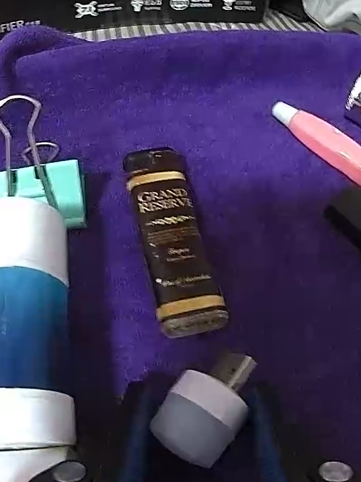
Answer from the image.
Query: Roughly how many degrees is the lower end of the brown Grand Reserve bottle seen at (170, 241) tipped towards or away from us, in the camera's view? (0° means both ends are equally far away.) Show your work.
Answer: Ends: lower (195, 335); upper (146, 148)
Axis, upper to lower (right, down, forward): [0.23, 0.83, -0.51]
Result: 33° towards
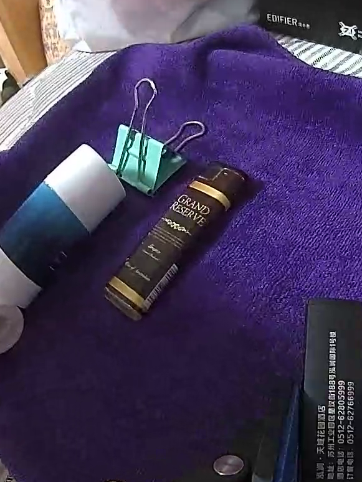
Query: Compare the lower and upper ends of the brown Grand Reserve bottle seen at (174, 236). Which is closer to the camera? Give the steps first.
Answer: Ends: upper (233, 163); lower (121, 312)
Axis, lower to upper (right, down, forward): [0.58, -0.76, 0.29]
Result: lower
